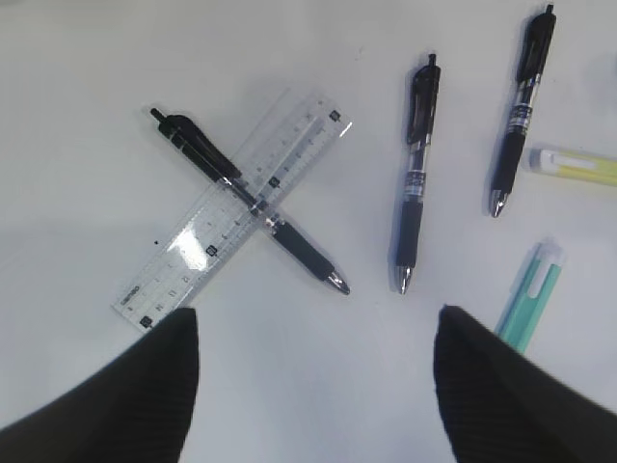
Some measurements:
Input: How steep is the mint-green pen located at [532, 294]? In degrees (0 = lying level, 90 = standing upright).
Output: 1 degree
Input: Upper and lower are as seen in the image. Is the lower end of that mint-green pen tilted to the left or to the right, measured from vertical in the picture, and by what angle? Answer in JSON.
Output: {"direction": "left", "degrees": 24}
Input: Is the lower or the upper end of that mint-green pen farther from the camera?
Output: upper
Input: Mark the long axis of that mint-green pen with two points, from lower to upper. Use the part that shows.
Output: [509, 346] and [556, 242]
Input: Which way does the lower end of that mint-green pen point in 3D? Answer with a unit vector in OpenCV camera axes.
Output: [-0.47, 0.87, -0.13]
